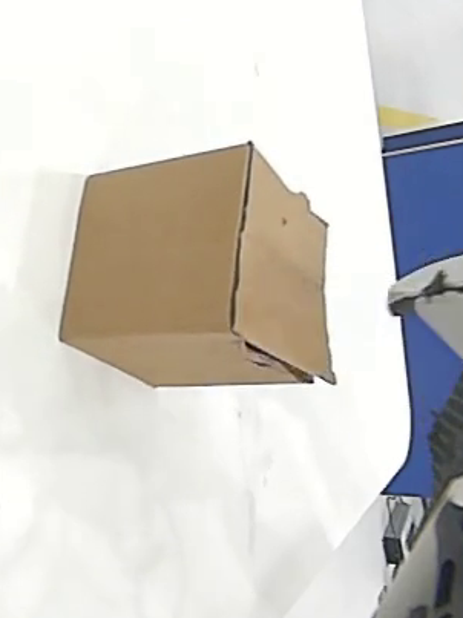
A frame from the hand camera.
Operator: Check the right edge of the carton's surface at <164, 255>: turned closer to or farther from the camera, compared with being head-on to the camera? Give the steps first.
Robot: Normal (right, down, forward): [-0.41, -0.33, -0.85]
Result: Closer to the camera
